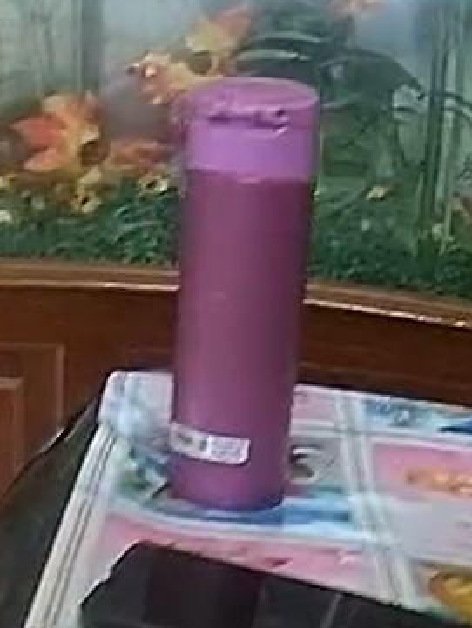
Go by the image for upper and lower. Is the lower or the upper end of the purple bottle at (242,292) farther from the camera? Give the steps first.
Ends: upper (256,77); lower (223,510)
Axis, lower to upper (right, down, forward): x=0.09, y=-0.98, z=-0.18
Result: lower
